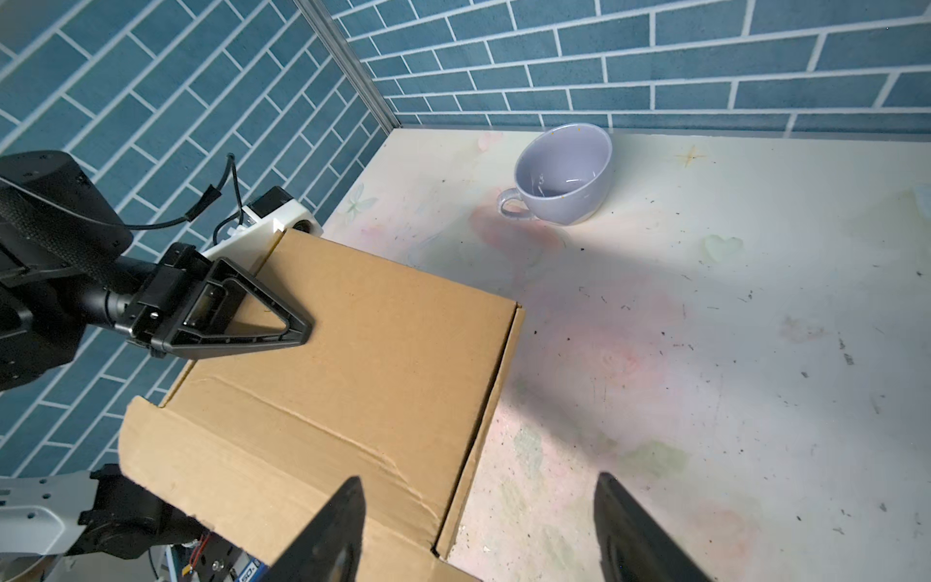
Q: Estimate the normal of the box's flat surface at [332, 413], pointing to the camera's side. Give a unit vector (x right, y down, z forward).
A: [-0.11, -0.44, -0.89]
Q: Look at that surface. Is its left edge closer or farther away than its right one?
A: Farther away
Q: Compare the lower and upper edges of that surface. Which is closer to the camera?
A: Lower
